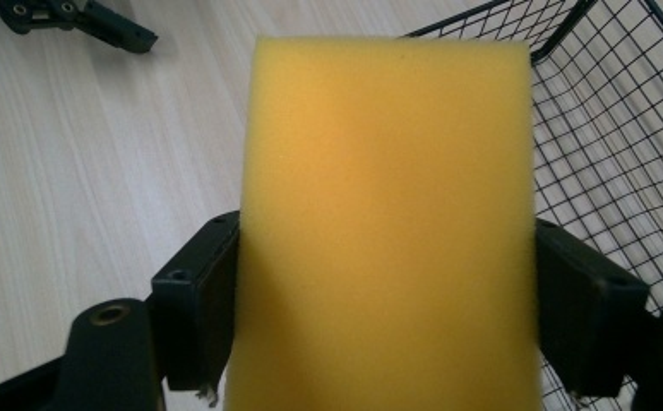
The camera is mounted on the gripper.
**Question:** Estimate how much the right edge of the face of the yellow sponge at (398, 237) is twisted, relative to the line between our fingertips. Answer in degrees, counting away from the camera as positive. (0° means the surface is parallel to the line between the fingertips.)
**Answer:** -1

